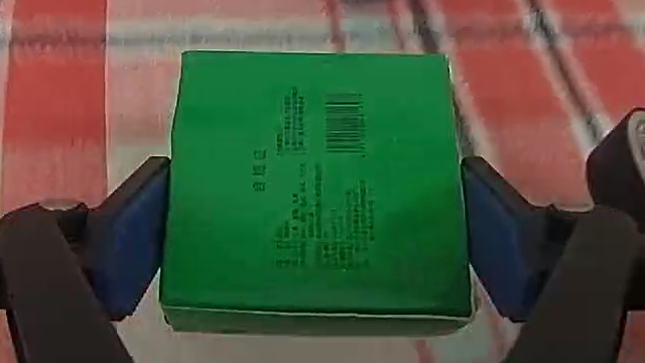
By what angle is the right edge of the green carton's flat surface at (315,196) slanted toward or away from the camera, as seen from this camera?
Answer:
1° away.
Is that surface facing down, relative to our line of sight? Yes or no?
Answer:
No.
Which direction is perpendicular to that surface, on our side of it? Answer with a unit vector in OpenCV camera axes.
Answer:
x=0.03, y=-0.50, z=-0.87
